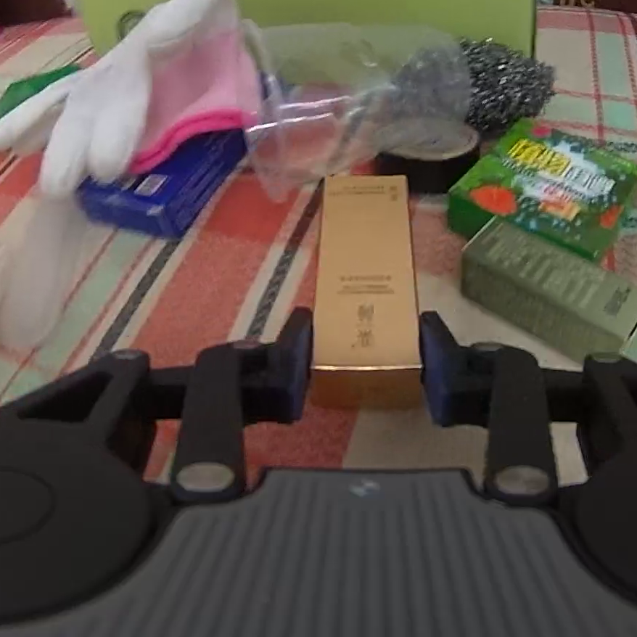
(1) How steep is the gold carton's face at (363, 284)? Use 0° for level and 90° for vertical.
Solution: 3 degrees
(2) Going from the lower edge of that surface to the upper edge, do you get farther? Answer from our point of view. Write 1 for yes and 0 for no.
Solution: 1
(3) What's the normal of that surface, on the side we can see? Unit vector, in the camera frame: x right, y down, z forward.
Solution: [-0.10, -0.55, -0.83]
